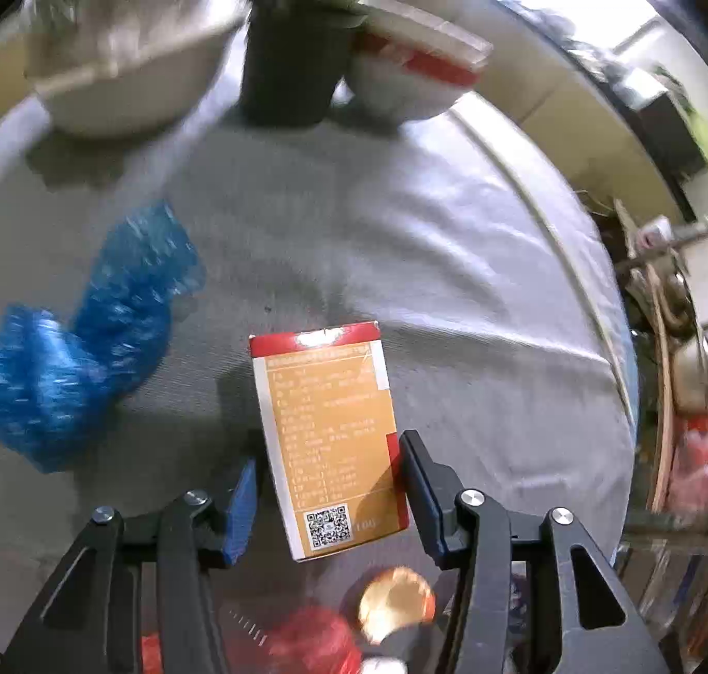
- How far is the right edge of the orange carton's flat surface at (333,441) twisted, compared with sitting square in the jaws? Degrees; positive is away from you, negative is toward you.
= 14
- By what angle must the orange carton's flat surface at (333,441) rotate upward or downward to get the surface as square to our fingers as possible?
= Turn it 25° downward.
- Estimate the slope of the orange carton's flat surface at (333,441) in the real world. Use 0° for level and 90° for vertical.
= 2°.
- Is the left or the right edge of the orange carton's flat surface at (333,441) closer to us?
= The left edge.
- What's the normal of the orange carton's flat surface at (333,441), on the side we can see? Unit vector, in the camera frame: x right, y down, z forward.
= [0.32, -0.22, -0.92]
